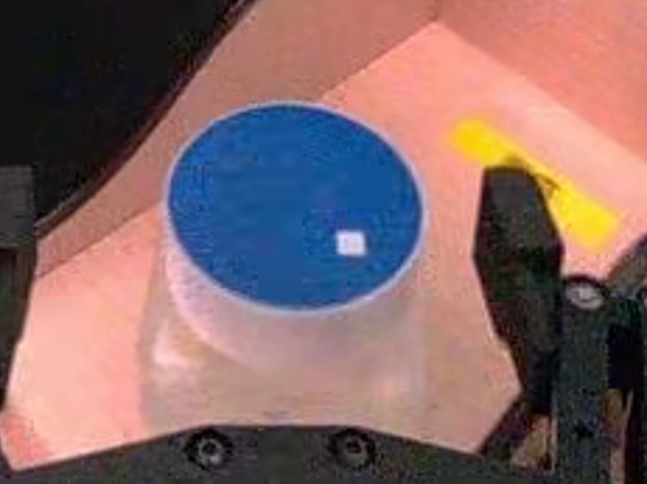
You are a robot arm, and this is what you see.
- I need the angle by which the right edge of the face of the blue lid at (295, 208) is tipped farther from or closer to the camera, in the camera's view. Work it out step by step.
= Normal (right, down, forward): x=0.03, y=-0.61, z=-0.79
Result: farther by 1°
